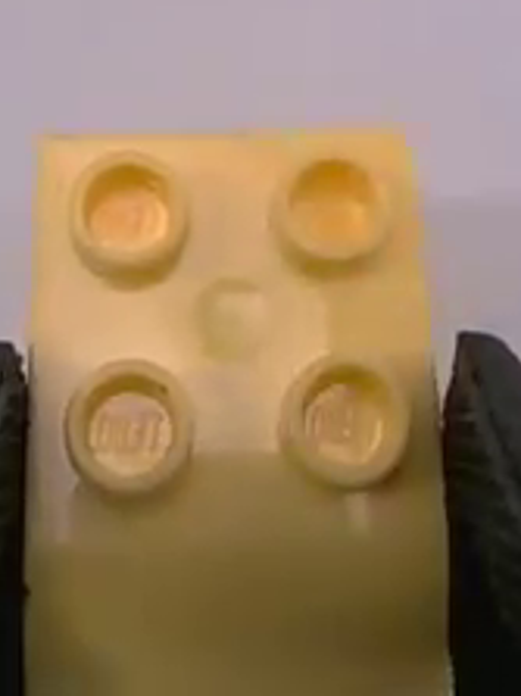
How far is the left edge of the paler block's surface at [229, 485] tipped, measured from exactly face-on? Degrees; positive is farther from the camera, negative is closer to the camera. -3
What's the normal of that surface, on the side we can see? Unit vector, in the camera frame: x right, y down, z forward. x=0.08, y=-0.10, z=-0.99
